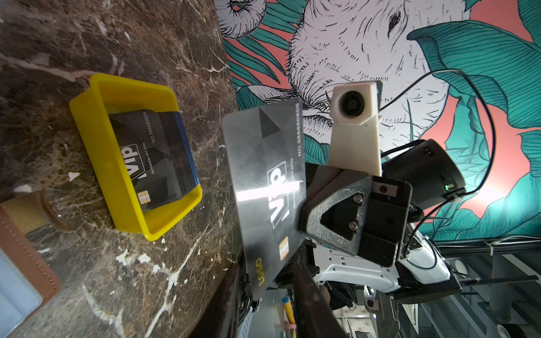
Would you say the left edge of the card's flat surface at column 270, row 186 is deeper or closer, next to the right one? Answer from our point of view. closer
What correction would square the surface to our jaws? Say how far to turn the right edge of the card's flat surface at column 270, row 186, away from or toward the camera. turn it 47° toward the camera
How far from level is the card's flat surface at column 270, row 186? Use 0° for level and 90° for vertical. 33°
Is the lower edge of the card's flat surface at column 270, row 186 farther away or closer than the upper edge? farther away
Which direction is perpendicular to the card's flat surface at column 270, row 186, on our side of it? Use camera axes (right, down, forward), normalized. (0.76, 0.16, -0.63)
